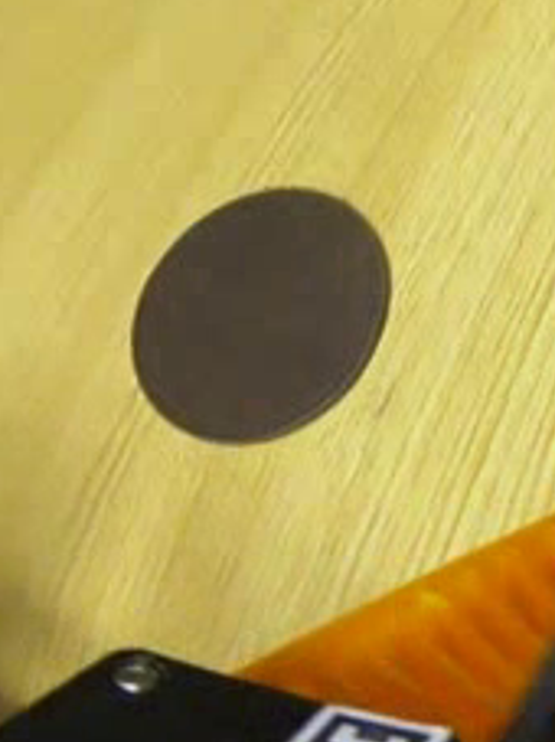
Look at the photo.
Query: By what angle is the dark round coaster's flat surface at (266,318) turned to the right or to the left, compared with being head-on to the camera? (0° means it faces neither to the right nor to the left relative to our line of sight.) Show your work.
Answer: Normal (right, down, forward): (-0.53, -0.35, -0.78)
Result: 35 degrees left.
